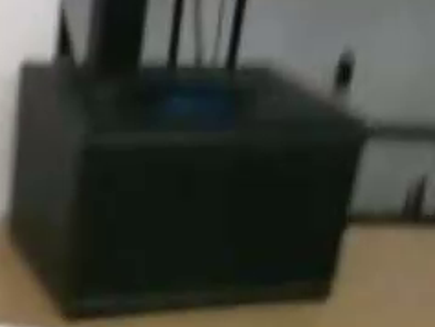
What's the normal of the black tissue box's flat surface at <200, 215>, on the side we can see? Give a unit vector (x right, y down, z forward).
(0.49, 0.32, -0.81)

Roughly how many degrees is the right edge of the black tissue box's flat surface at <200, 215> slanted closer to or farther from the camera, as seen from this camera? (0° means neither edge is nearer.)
30° farther

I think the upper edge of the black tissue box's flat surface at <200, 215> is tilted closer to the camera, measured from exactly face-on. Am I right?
yes

